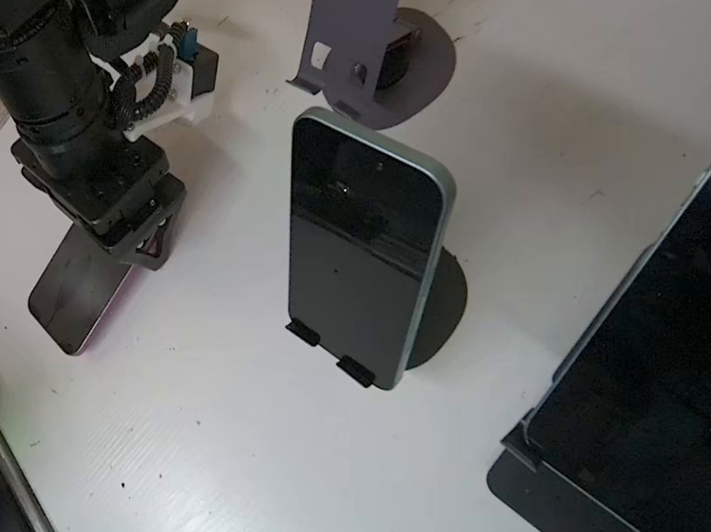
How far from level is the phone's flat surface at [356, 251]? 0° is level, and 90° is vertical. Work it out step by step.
Normal (right, down, forward): (-0.58, 0.59, -0.56)
Up: (-0.19, -0.29, -0.94)
Result: 62 degrees.
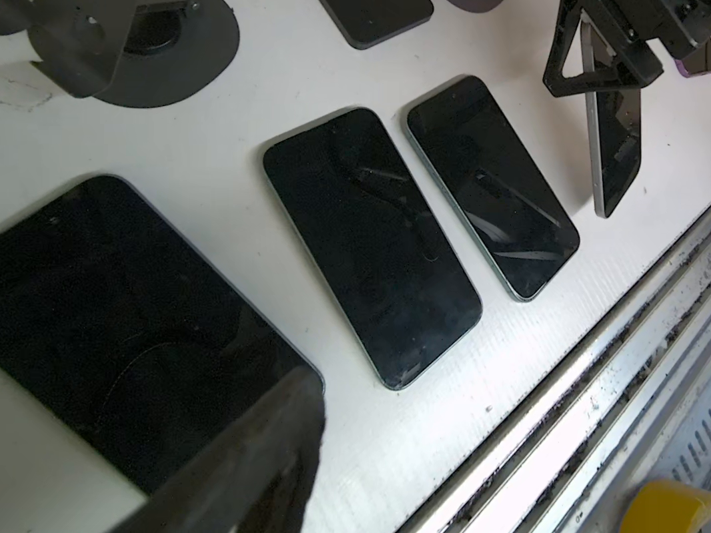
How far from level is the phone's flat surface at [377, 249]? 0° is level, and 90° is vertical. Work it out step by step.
Normal (right, down, forward): (0.16, -0.10, -0.98)
Up: (0.17, -0.11, -0.98)
Result: 1 degree.
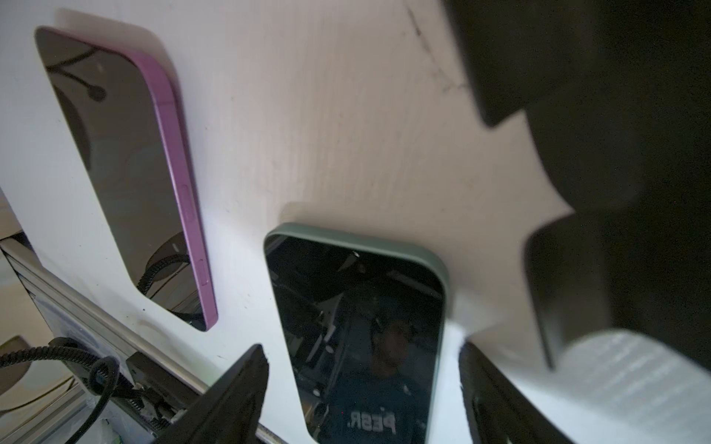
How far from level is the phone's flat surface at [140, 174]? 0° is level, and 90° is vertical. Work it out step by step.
Normal (right, down, forward): (-0.40, 0.45, -0.80)
Up: (-0.40, 0.43, -0.81)
Result: 1 degree.
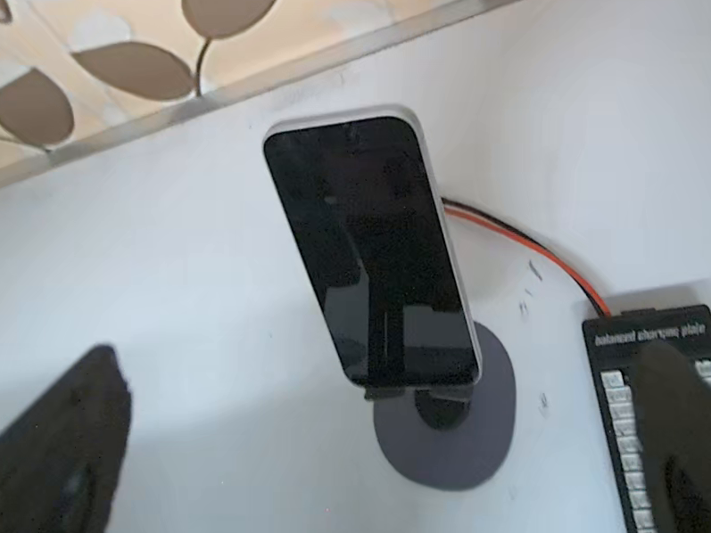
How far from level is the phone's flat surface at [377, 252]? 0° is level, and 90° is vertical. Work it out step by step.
Normal (right, down, forward): (-0.20, 0.68, -0.71)
Up: (-0.33, -0.30, -0.90)
Result: 61 degrees.
